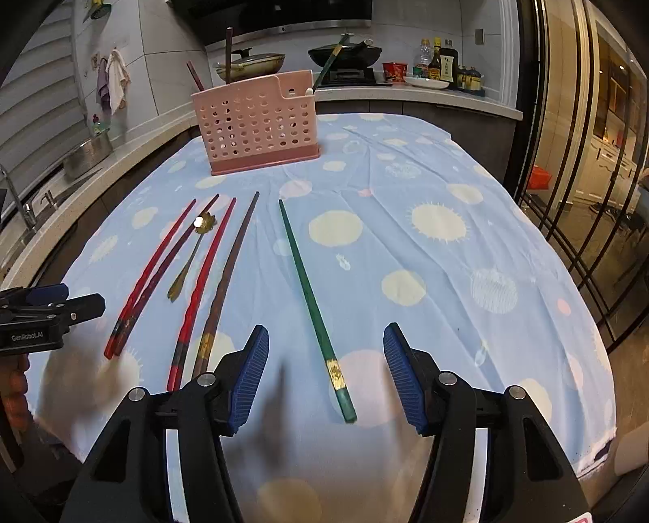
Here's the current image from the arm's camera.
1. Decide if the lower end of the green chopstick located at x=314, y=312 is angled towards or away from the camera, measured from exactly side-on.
towards
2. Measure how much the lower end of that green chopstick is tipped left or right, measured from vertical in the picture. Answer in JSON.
{"direction": "right", "degrees": 18}
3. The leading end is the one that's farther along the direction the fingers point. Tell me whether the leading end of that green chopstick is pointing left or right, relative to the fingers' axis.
left
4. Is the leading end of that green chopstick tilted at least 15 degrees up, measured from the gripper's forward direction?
yes
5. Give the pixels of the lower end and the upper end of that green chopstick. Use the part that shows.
x=352, y=422 and x=279, y=199
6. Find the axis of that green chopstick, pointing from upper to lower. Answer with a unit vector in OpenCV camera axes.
x=0.28, y=0.66, z=-0.70
